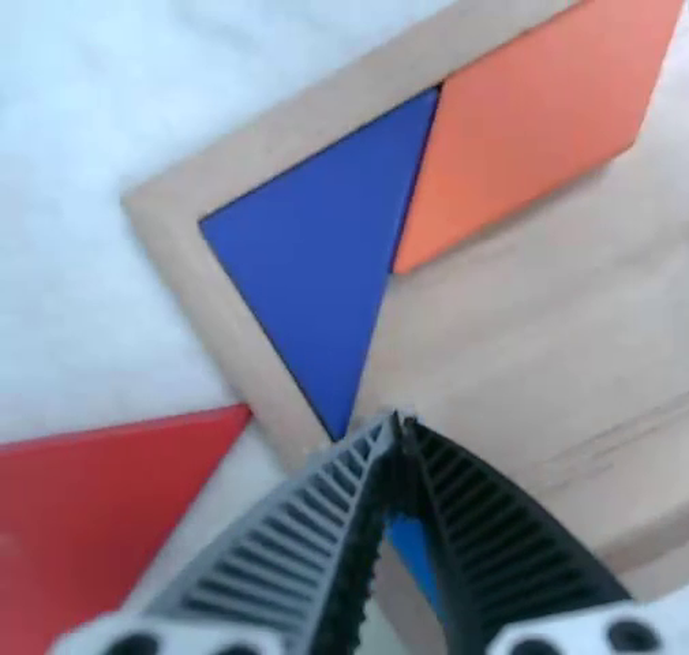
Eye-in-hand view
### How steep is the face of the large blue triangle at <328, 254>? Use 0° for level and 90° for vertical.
4 degrees

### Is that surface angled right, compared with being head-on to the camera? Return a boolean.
false

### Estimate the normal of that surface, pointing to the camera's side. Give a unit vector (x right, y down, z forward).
x=-0.19, y=0.23, z=-0.95

